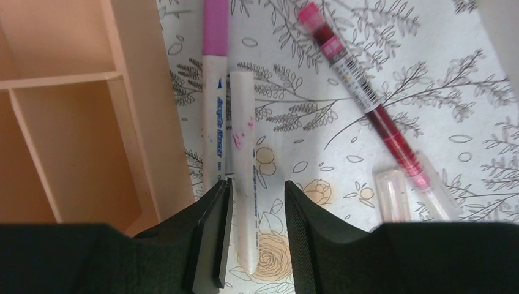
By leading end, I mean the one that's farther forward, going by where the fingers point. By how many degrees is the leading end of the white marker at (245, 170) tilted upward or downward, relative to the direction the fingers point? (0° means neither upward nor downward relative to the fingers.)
56 degrees upward
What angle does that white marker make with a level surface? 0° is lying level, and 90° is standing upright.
2 degrees
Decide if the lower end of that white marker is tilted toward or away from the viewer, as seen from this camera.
Away from the viewer
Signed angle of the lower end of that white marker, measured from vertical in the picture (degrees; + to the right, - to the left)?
2
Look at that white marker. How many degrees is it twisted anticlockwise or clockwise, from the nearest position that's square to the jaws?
2 degrees anticlockwise
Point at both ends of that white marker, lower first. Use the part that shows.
(249, 273) and (241, 71)
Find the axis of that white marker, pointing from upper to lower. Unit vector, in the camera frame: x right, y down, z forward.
[0.02, 0.96, 0.27]
